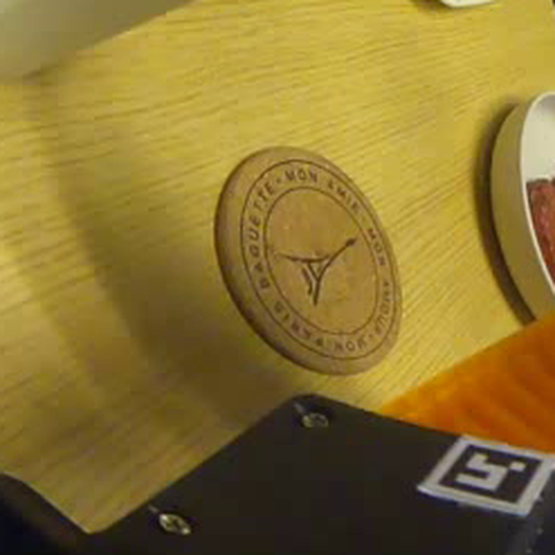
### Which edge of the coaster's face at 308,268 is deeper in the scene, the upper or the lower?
Upper

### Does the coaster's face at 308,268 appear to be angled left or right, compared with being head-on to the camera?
Right

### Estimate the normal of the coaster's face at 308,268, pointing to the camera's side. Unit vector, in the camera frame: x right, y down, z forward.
x=0.60, y=-0.18, z=-0.78

